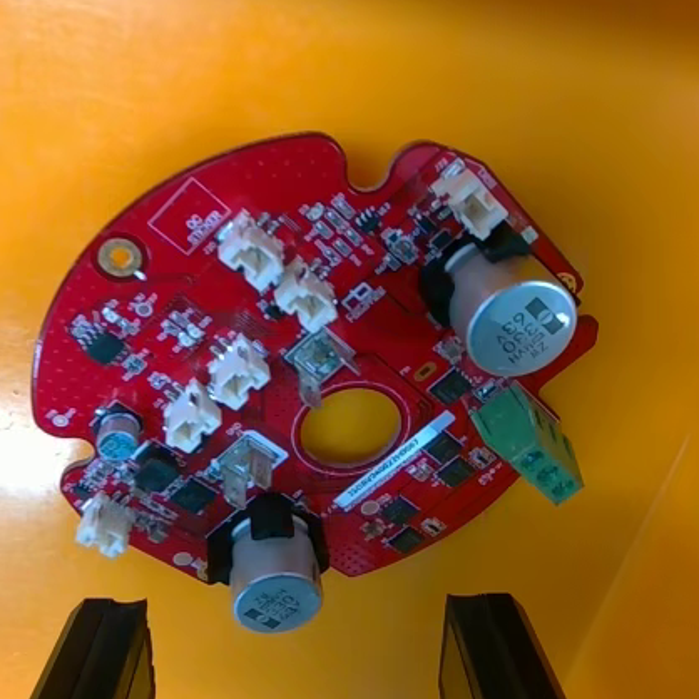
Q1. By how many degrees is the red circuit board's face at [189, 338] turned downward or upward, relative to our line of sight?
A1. downward by 32 deg

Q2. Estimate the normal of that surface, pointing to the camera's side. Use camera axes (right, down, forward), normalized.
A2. x=0.20, y=0.55, z=-0.81

